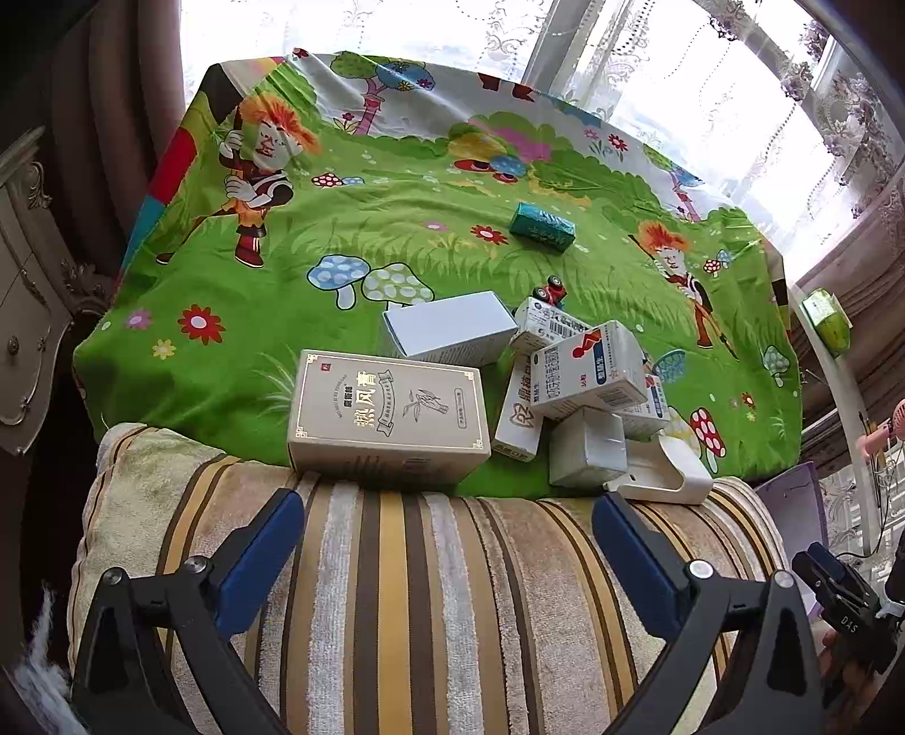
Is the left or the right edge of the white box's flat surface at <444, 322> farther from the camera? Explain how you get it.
Normal (right, down, forward): (0.26, -0.54, -0.80)
Result: Right

